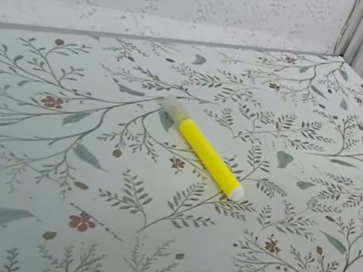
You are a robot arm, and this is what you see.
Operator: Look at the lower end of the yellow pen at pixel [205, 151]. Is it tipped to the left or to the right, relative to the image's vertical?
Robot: Right
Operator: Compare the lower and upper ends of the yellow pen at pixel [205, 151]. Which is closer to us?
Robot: Lower
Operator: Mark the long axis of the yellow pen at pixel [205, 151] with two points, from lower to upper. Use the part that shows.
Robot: [241, 201] and [166, 97]
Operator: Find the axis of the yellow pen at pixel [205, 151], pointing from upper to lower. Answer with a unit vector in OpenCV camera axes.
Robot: (0.42, 0.63, -0.66)
